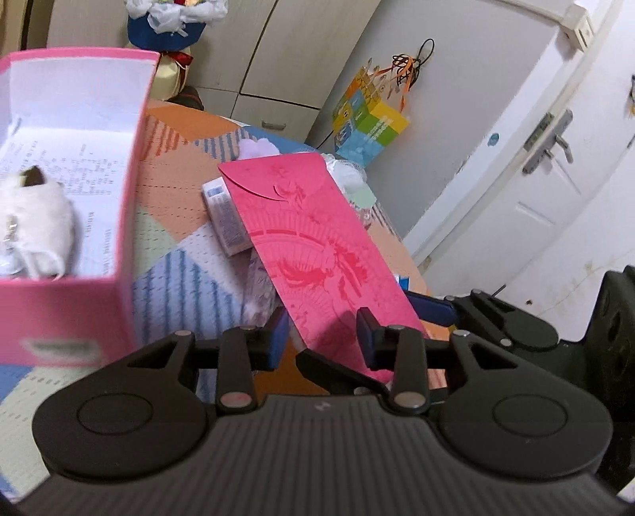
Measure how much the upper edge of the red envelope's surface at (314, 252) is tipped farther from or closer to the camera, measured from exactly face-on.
27° farther.
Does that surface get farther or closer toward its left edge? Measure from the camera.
Closer.
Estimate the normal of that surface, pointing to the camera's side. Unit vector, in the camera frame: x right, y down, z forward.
[0.38, -0.41, -0.83]
